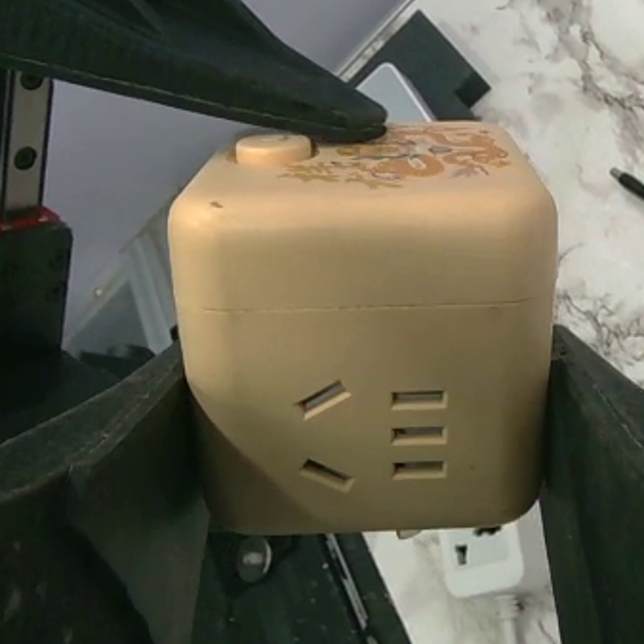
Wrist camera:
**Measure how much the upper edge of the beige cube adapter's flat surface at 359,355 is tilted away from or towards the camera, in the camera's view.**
29 degrees towards

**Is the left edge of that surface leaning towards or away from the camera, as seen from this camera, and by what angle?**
1 degree away

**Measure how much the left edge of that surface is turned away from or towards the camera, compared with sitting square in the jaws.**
4 degrees towards

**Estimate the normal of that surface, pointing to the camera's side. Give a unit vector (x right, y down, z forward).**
[-0.06, 0.45, -0.89]

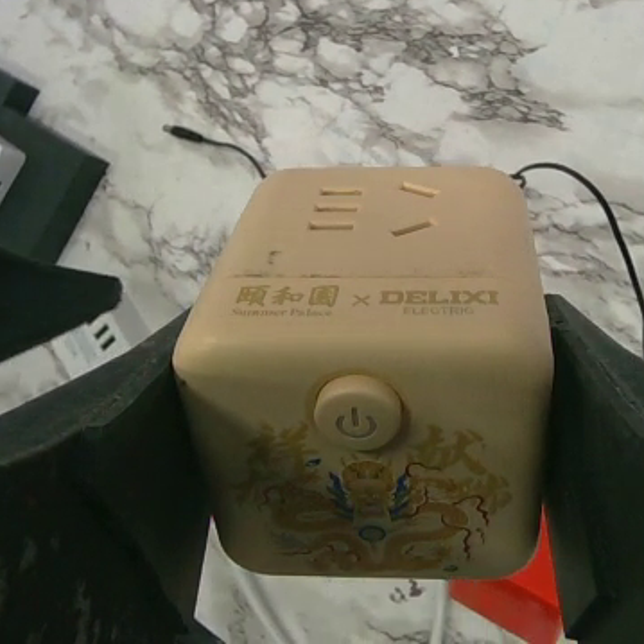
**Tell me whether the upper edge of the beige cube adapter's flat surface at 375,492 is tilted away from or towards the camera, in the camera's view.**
towards

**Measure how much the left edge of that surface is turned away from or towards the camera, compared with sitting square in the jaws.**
0 degrees

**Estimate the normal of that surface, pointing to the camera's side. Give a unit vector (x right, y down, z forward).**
[-0.12, 0.57, -0.81]

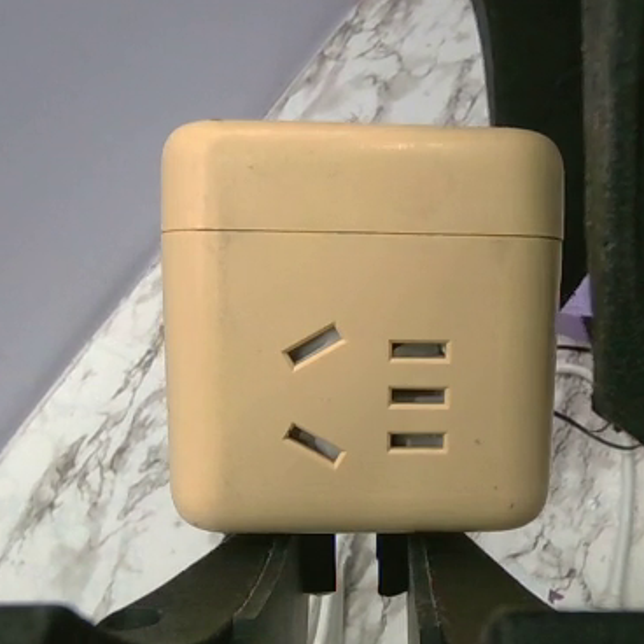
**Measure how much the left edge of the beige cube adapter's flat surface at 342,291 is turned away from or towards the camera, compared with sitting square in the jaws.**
4 degrees towards

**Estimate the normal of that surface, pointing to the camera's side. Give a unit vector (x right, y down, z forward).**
[-0.03, 0.06, -1.00]

